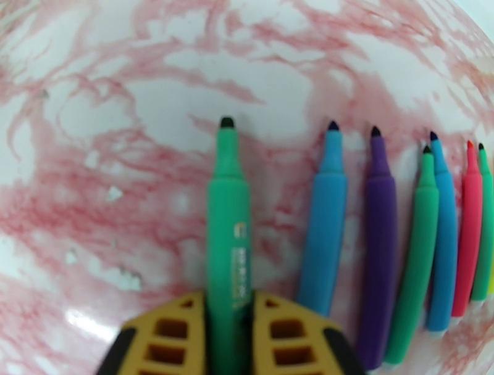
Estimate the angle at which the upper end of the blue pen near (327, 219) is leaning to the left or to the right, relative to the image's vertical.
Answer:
6 degrees to the right.
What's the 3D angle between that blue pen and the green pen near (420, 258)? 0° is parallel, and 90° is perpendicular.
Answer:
4 degrees.
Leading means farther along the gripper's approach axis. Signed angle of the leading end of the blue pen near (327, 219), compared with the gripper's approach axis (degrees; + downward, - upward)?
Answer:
-50
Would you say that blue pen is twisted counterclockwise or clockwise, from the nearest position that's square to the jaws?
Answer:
Clockwise.
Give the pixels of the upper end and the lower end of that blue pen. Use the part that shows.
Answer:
(332, 121) and (312, 314)
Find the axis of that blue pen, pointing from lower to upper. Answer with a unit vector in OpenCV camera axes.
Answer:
[0.14, -0.97, 0.20]
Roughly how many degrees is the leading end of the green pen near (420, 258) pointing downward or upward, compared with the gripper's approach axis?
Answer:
50 degrees upward.
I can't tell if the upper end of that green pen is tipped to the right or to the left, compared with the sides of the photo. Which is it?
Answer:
To the right.
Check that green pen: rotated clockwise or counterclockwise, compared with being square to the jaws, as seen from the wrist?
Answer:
Clockwise.
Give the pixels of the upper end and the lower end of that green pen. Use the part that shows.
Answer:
(426, 146) and (388, 364)
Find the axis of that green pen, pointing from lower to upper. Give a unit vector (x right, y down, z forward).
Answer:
[0.21, -0.96, 0.19]
